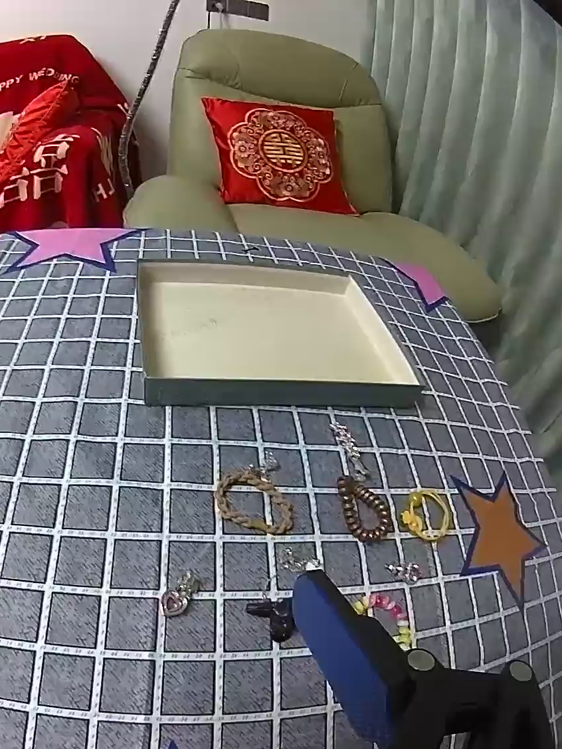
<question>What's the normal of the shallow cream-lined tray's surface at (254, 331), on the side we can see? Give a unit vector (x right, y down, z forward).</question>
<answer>x=0.27, y=-0.71, z=-0.65</answer>
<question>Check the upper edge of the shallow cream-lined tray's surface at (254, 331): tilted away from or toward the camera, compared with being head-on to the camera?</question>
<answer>Away.</answer>
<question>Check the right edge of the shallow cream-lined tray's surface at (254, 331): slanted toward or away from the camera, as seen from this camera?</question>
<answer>Away.</answer>
